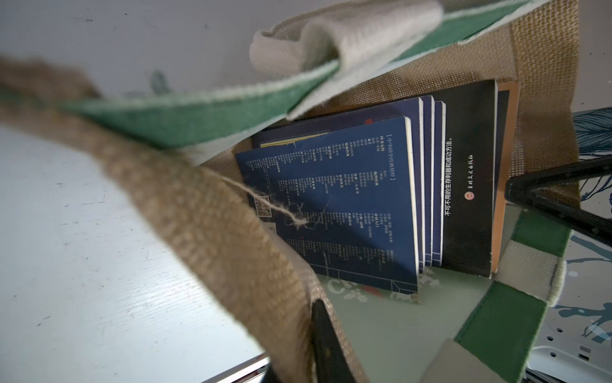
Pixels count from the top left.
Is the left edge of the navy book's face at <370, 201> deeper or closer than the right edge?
deeper
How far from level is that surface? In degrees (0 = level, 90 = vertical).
62°
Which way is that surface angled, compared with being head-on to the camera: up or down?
down
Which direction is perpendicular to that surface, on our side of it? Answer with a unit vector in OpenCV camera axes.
x=-0.51, y=0.32, z=-0.80
